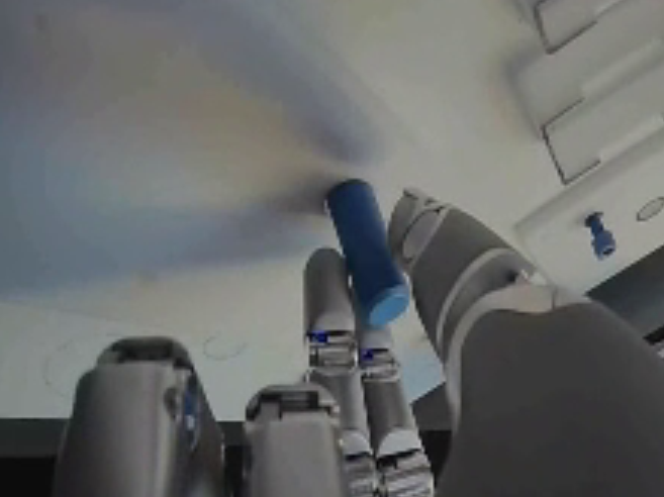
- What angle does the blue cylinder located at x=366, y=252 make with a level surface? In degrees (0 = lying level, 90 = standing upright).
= 85°.
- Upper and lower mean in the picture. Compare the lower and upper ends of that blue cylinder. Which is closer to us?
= Lower.
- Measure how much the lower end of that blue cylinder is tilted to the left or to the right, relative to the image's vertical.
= 16° right.
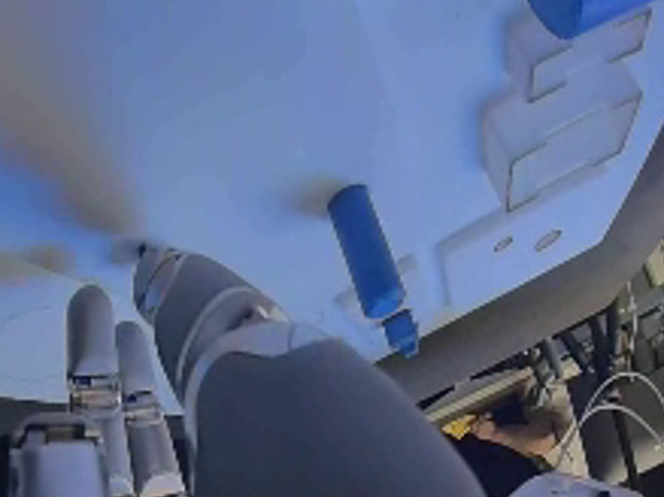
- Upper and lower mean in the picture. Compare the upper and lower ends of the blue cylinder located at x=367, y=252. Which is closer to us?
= Lower.
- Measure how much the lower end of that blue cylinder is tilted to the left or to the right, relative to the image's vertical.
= 21° right.
